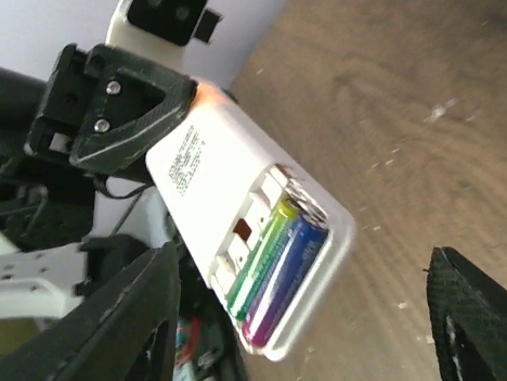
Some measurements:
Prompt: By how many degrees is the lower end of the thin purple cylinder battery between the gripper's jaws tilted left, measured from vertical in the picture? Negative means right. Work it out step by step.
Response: Ends: lower column 249, row 343; upper column 317, row 217
Result: 28

